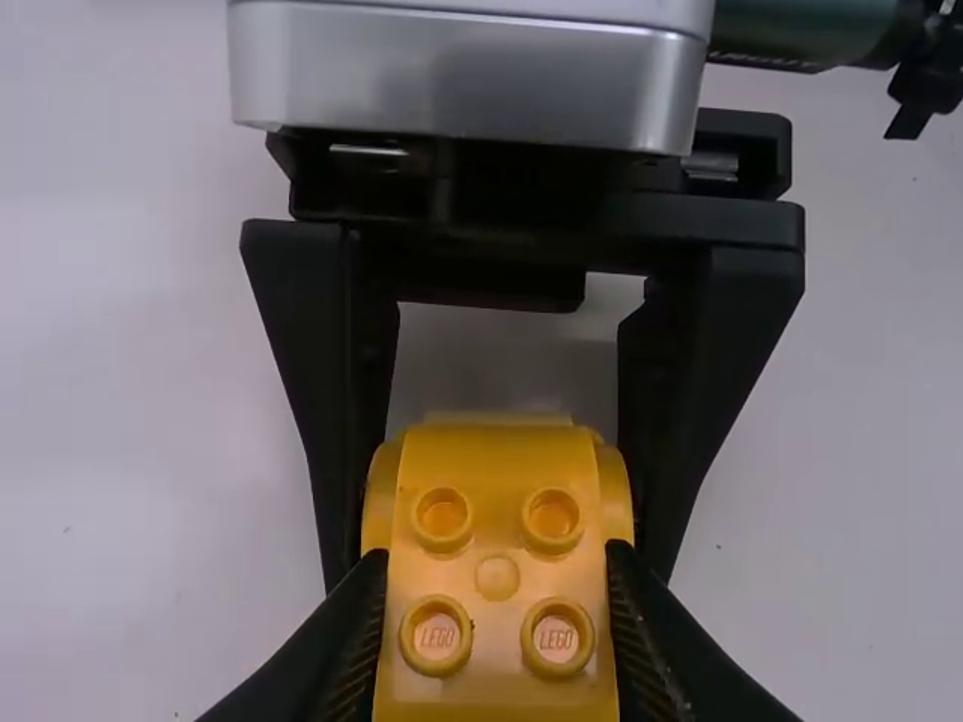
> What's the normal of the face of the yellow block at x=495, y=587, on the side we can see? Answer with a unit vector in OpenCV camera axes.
(0.02, -0.51, -0.86)
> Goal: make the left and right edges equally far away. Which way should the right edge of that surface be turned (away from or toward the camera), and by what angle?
turn it toward the camera by 3°
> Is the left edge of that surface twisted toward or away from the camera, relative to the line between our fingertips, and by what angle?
toward by 3°
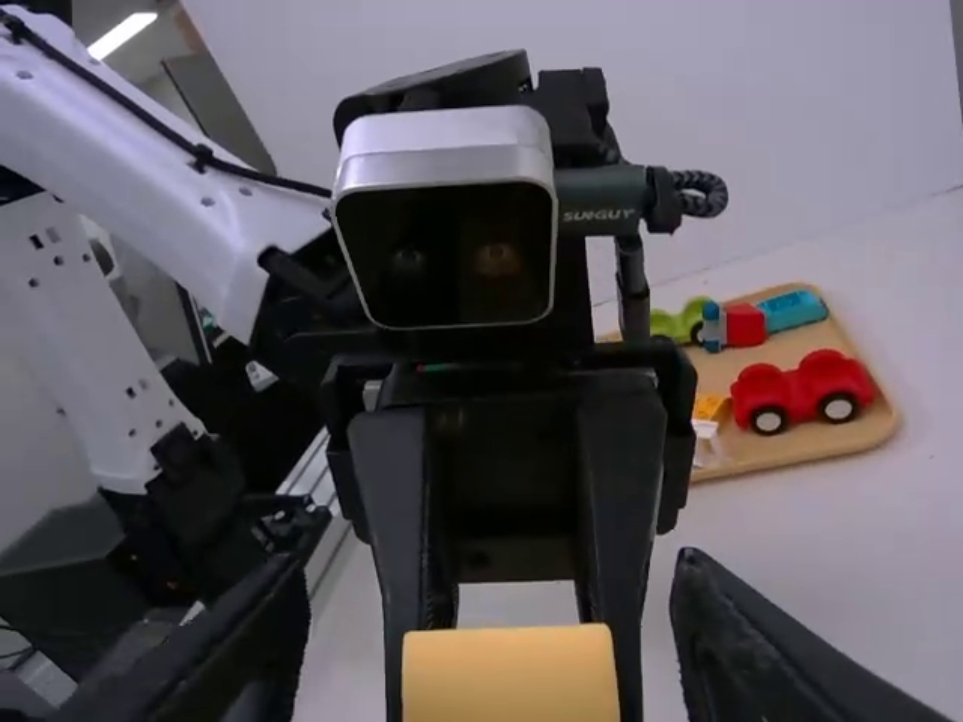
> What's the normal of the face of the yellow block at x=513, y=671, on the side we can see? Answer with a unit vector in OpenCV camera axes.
(-0.08, -0.47, -0.88)
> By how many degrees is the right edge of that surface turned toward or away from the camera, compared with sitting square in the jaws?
toward by 3°
